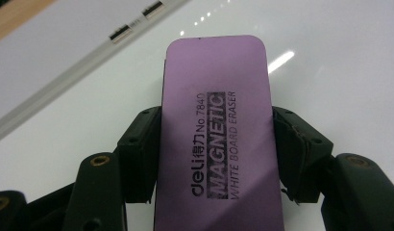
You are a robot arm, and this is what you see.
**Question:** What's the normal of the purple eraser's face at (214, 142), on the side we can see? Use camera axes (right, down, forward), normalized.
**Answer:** x=-0.05, y=-0.31, z=-0.95

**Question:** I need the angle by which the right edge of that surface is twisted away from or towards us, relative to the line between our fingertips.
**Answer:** 4 degrees towards

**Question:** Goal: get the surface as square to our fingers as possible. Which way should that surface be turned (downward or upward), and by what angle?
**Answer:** turn it 37 degrees down

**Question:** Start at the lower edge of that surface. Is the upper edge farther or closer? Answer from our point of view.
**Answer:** farther

